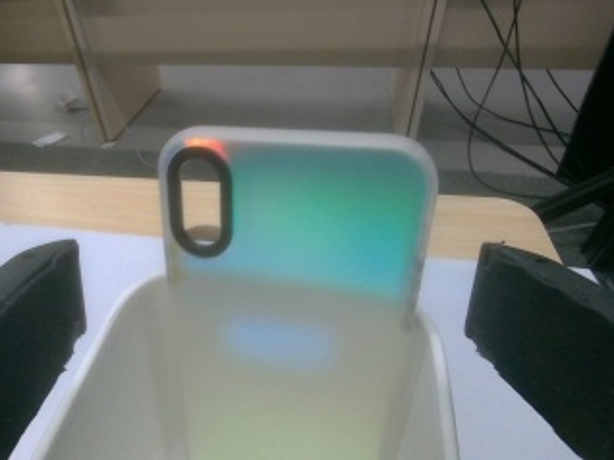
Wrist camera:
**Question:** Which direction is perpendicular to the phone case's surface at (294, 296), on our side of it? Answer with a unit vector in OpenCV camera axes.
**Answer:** [-0.04, 0.42, -0.90]

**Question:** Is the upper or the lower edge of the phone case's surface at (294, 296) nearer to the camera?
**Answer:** upper

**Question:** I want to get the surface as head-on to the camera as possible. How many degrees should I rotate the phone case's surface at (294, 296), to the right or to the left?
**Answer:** turn it 5 degrees right

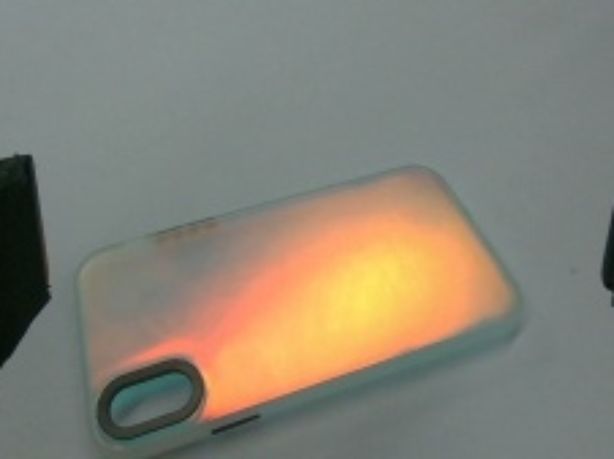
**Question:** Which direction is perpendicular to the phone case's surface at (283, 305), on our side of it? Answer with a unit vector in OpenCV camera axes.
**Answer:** [0.00, -0.58, -0.82]

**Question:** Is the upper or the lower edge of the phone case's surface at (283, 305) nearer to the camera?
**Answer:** lower

